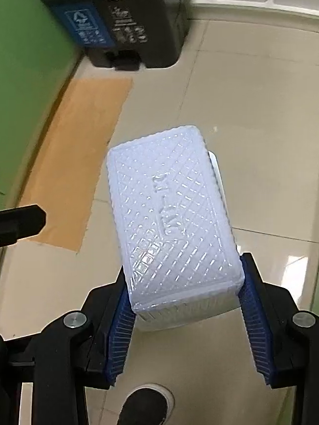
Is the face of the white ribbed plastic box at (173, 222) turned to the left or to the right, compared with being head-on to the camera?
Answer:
to the left
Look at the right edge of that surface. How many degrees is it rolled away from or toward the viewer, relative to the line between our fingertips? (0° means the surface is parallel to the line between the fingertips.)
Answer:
5° toward the viewer
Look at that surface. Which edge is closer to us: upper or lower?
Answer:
the lower edge
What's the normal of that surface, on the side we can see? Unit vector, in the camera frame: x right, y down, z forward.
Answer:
[-0.18, -0.32, -0.93]
